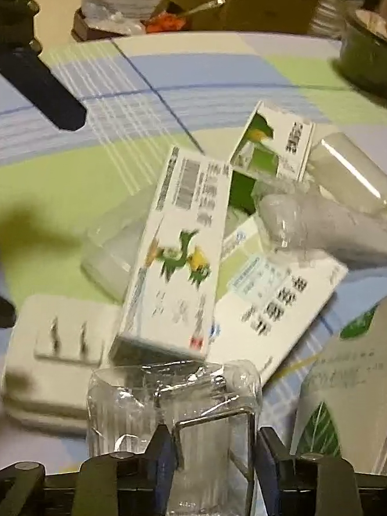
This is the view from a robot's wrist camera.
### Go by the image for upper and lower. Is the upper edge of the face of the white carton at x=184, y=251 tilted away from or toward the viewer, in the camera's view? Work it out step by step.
Normal (right, down, forward): x=0.34, y=-0.57, z=-0.75
Result: Away.

